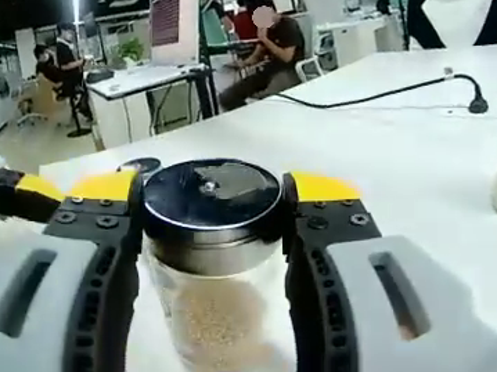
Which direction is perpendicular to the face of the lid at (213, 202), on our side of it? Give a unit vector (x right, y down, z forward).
[0.04, -0.80, -0.60]
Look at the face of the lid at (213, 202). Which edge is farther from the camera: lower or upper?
upper
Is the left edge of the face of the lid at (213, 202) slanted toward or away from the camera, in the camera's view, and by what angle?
0°
